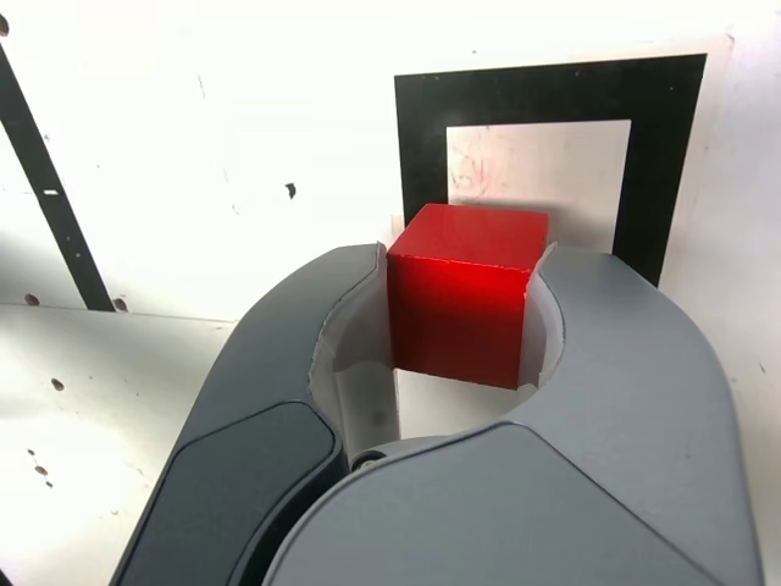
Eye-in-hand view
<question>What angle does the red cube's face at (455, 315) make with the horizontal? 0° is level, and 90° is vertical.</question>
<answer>10°</answer>
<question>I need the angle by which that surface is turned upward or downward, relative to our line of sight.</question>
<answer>24° down</answer>
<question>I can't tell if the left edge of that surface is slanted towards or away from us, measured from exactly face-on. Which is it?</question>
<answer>away</answer>
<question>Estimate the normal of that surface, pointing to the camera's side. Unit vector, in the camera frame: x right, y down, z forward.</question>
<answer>x=-0.35, y=0.36, z=-0.86</answer>
